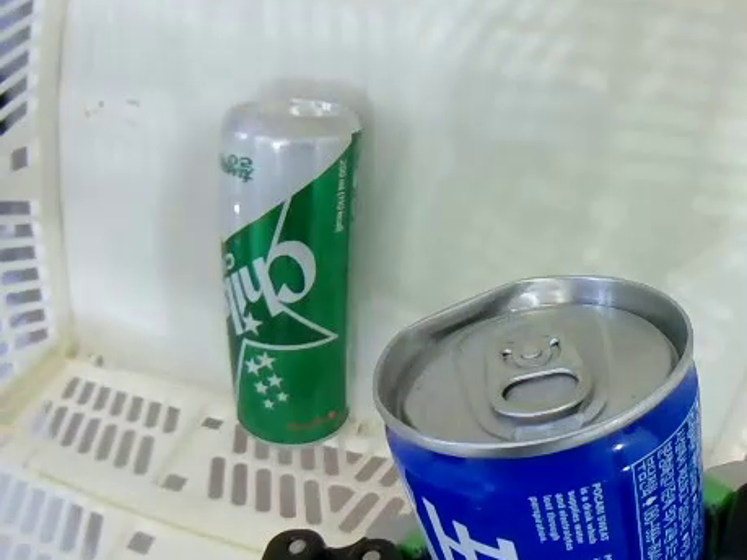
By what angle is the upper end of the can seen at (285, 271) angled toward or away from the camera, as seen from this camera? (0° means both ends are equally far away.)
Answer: toward the camera by 25 deg
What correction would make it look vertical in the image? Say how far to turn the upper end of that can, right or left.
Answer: turn it right by 1 deg
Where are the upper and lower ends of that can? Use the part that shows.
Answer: (288, 98) and (296, 443)
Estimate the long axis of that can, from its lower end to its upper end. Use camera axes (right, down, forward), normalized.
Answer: (0.03, -0.92, -0.40)
